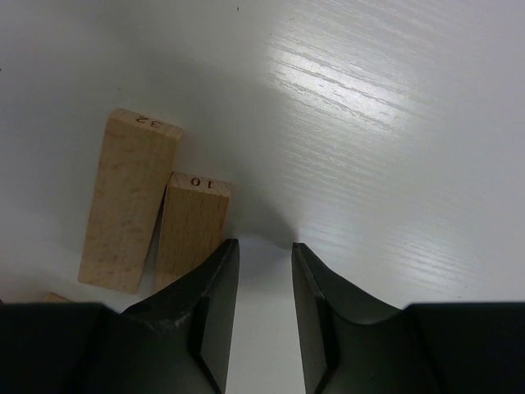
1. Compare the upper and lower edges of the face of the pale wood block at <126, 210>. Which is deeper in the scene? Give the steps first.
Normal (right, down, forward): (0.10, 0.43, -0.90)
Result: Lower
